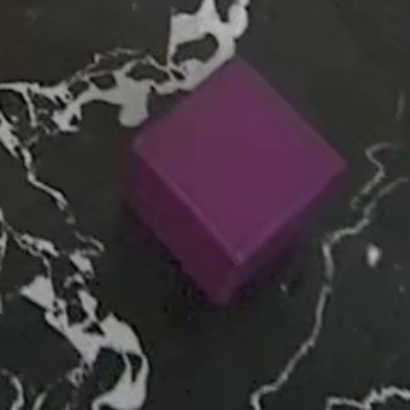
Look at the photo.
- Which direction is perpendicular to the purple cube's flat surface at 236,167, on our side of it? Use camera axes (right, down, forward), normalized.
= [0.14, -0.35, -0.93]
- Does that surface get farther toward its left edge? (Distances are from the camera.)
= no
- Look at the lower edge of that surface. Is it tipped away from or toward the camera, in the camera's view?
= toward
